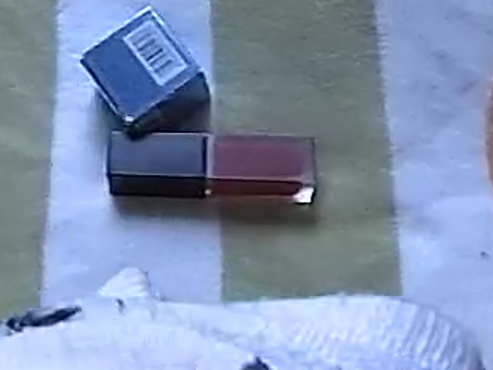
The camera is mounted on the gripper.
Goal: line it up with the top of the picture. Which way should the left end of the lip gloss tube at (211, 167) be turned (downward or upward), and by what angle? Turn it 1 degree down.
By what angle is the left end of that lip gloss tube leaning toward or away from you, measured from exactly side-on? 0 degrees.
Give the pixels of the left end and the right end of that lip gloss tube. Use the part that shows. (106, 165) and (316, 168)
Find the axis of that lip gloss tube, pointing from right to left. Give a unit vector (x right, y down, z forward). (-1.00, -0.01, -0.03)
